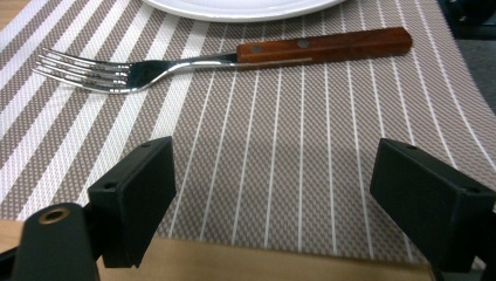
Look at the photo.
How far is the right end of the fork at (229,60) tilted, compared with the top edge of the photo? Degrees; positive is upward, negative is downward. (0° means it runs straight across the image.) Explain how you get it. Ends: right (411,37); left (38,86)
Result: 7
